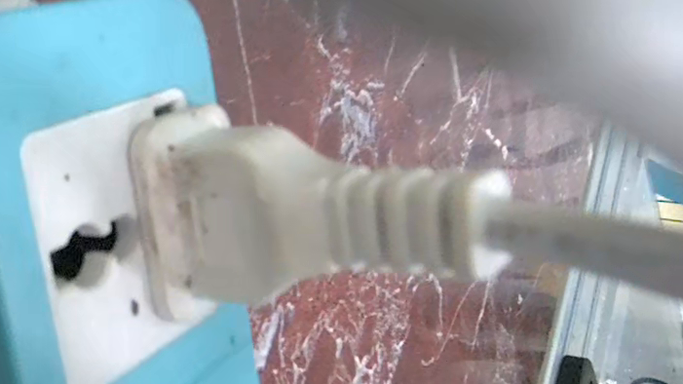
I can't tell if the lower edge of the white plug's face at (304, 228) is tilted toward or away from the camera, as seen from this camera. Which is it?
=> Away
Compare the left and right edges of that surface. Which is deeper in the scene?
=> Left
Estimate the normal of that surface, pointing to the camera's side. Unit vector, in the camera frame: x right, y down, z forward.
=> [-0.33, 0.24, -0.91]
